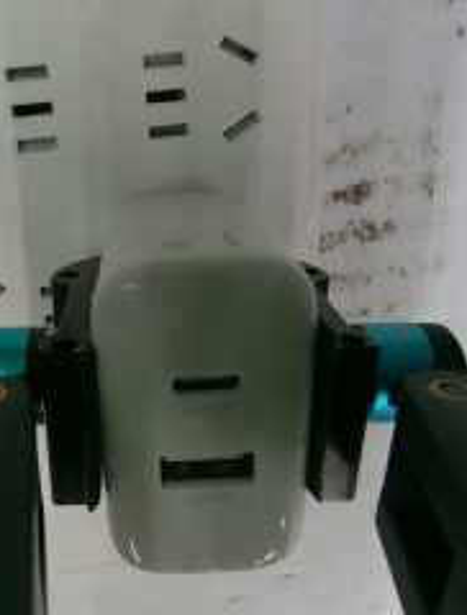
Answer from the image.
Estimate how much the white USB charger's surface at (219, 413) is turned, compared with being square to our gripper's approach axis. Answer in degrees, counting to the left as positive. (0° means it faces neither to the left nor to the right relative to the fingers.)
-3
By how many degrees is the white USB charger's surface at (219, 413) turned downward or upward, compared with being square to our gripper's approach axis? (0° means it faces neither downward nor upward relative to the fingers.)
2° up.
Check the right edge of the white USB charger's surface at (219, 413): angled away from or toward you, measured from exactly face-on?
Away.
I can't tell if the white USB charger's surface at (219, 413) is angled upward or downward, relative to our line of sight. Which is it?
Down.
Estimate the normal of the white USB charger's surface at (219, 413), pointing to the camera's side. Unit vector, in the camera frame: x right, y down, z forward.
(0.23, 0.27, -0.94)
